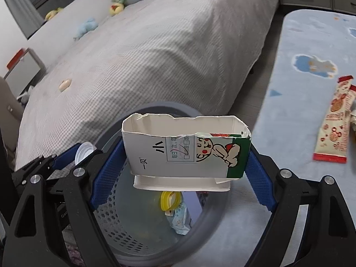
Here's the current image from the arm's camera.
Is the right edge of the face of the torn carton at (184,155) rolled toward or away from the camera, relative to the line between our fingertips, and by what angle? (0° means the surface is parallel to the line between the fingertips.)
Toward by 7 deg
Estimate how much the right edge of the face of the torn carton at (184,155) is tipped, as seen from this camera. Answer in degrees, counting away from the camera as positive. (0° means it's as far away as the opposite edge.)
-7
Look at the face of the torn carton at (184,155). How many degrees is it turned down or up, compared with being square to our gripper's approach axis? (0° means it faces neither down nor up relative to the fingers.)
Down by 1 deg
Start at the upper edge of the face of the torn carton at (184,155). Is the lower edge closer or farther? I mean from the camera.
Farther
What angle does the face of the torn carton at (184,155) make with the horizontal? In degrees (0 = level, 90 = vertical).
62 deg
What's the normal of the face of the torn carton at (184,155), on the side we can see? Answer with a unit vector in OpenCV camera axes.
x=-0.14, y=0.49, z=-0.86
